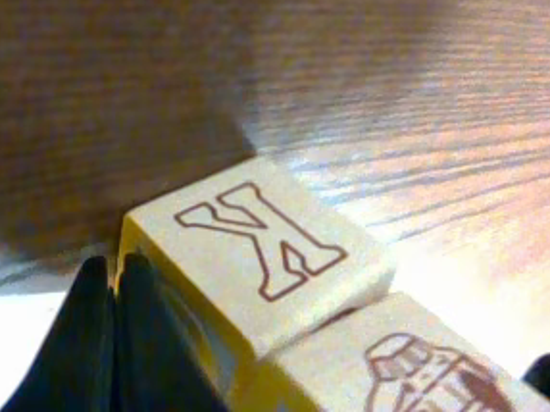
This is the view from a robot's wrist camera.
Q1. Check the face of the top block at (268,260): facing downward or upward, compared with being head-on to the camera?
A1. up

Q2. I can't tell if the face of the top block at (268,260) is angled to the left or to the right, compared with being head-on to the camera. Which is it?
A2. right

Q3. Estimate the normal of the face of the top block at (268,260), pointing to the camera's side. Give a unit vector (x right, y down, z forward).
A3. [0.24, -0.69, -0.68]

